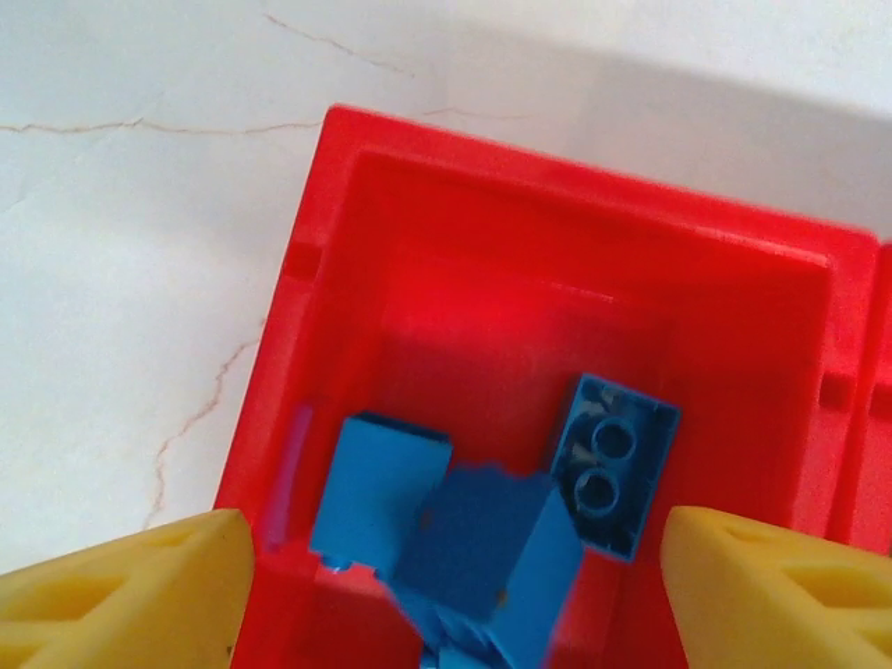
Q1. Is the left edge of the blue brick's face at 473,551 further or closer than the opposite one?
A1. further

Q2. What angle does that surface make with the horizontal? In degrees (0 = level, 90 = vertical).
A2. 52°

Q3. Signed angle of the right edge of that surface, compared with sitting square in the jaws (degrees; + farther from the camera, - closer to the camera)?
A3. -22

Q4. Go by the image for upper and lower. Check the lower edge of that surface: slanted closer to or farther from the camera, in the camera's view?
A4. closer to the camera

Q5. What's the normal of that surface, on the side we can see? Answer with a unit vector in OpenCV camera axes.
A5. [-0.40, -0.74, -0.55]

